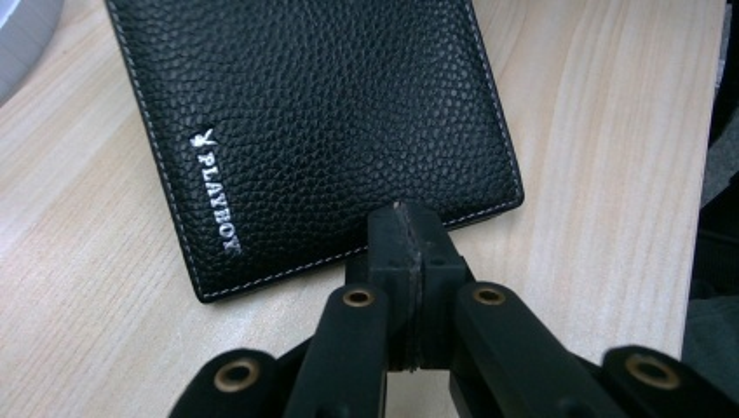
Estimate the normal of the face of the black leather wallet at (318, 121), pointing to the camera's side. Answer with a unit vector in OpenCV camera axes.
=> [0.11, -0.02, -0.99]
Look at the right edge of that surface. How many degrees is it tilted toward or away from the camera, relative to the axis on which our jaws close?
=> Away by 6 deg
